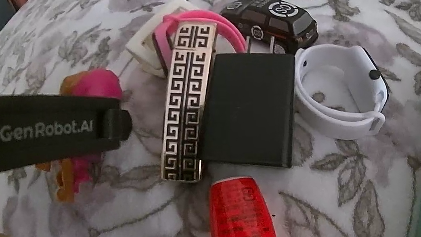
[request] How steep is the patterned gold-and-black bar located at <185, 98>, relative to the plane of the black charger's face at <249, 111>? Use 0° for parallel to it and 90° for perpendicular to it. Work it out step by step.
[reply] Ends: lower <178, 182>; upper <200, 16>
Axis, upper to lower (right, down, forward): (-0.10, 0.99, -0.04)
Other normal: (-0.32, -0.26, -0.91)
Result: 11°
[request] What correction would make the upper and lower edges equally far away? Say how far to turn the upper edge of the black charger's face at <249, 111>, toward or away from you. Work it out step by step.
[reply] Normal (right, down, forward): (-0.32, -0.26, -0.91)
Result: Turn it toward me by 17°
